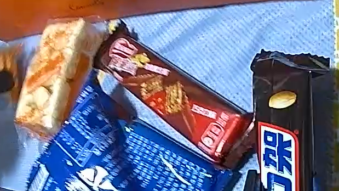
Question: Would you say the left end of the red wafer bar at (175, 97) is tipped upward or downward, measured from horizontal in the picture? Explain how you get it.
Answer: Ends: left (104, 41); right (249, 151)
Result: Upward

